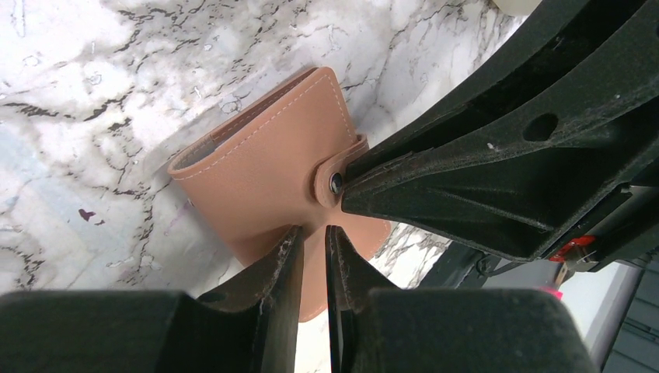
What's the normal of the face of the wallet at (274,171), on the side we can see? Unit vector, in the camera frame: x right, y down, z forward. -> [0.63, 0.28, -0.72]
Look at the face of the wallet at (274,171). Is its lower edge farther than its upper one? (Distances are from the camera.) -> Yes
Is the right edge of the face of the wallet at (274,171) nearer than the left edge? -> No
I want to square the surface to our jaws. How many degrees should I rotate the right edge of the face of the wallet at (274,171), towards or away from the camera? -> Turn it 39° towards the camera
